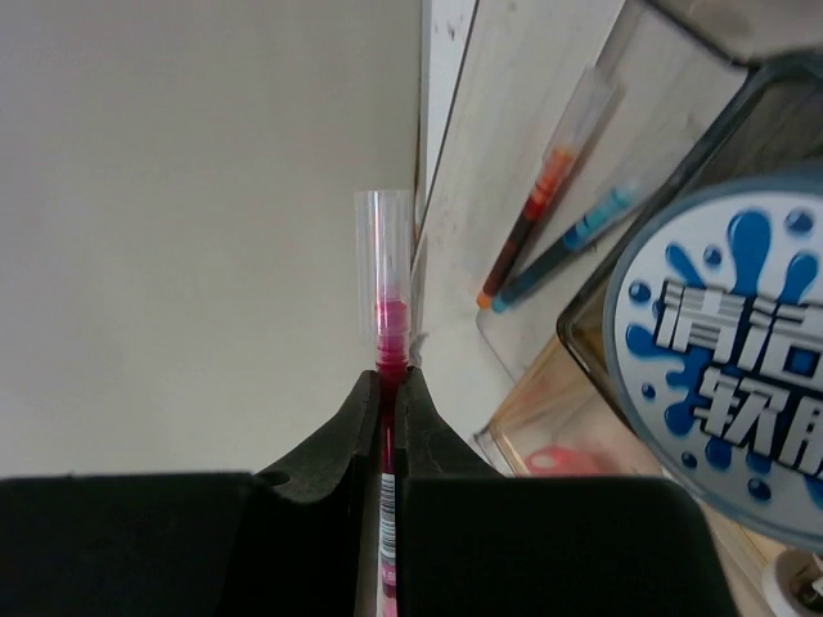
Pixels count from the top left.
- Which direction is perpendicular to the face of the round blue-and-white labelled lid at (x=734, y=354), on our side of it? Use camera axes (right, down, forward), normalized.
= x=-0.86, y=0.24, z=-0.44
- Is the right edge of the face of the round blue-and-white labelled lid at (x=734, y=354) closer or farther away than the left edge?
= Closer.
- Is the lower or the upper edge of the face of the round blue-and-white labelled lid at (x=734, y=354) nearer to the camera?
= The upper edge.
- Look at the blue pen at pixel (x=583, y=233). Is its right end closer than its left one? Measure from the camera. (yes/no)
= Yes.
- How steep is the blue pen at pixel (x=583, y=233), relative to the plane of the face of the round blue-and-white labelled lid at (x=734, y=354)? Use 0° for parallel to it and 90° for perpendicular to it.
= 3 degrees.
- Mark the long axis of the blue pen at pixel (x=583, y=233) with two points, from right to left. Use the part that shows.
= (x=686, y=145) and (x=493, y=310)
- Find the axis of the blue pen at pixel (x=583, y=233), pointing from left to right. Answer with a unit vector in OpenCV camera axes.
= x=0.29, y=-0.37, z=-0.88
